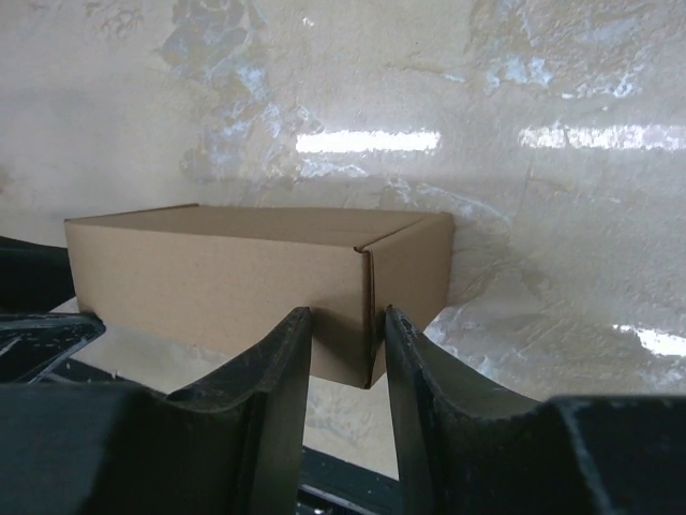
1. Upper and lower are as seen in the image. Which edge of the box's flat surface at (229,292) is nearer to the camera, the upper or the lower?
Upper.
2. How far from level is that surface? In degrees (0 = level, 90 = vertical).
5 degrees.
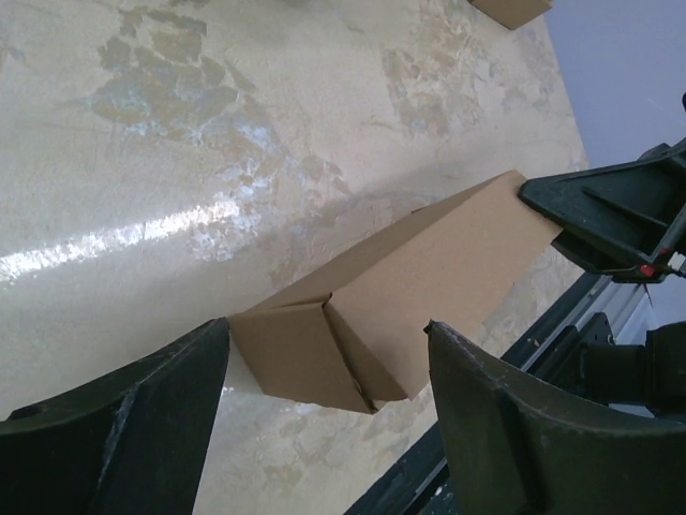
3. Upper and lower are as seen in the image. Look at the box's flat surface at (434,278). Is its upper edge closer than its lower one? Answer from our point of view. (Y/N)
N
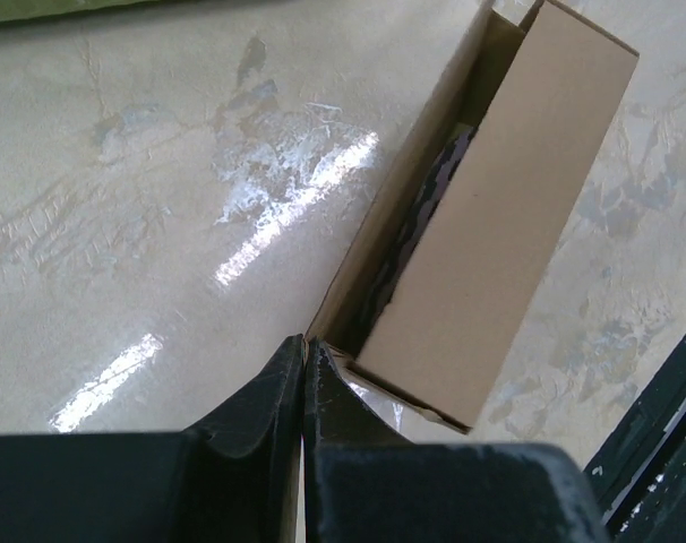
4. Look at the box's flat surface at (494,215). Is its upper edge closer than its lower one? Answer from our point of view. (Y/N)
N
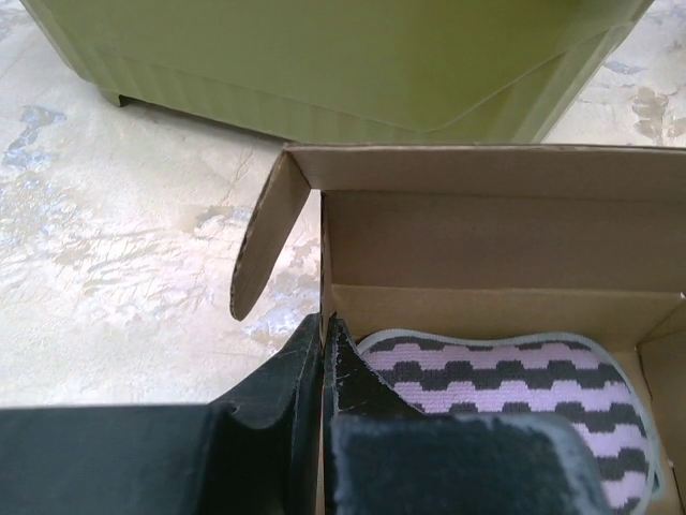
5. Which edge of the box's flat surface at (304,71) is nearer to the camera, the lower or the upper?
Upper.
